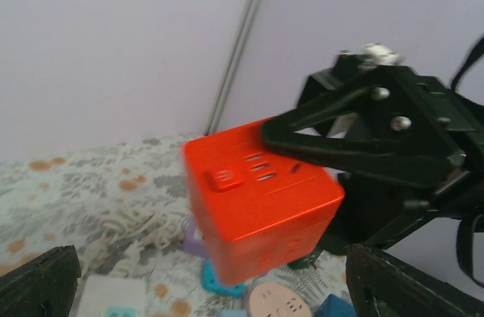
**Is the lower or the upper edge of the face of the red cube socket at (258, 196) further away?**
The upper edge.

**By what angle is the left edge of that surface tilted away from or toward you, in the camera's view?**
7 degrees toward me.

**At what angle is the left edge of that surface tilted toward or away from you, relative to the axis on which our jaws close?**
1 degree away from me.

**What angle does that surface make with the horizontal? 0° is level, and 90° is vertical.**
31 degrees.

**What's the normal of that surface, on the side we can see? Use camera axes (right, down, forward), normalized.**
[0.06, -0.59, -0.80]

